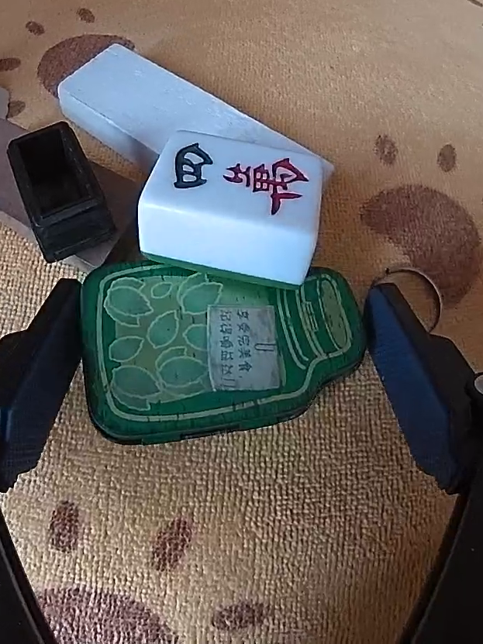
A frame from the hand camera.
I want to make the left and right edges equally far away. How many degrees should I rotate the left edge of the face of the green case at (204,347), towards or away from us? Turn it away from us by 4 deg
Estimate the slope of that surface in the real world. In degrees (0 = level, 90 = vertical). 2 deg
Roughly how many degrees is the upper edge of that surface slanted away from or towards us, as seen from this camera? Away by 14 deg
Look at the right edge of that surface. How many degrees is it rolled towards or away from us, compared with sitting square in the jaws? Away by 5 deg
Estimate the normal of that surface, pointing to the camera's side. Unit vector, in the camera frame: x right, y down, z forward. (0.14, -0.30, -0.95)
